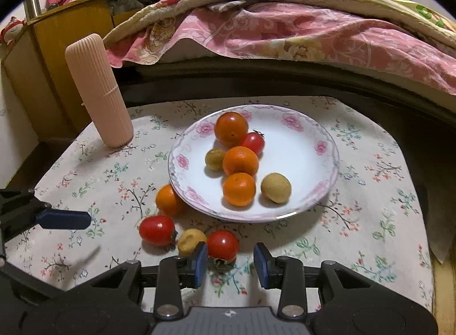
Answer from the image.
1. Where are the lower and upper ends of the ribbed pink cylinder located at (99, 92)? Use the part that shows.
(124, 144) and (79, 39)
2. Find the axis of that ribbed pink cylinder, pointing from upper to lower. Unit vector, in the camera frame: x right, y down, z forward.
[0.10, 0.70, 0.70]
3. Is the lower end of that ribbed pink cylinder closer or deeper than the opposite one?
Deeper.
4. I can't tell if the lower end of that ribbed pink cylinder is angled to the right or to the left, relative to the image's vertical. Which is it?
Right.
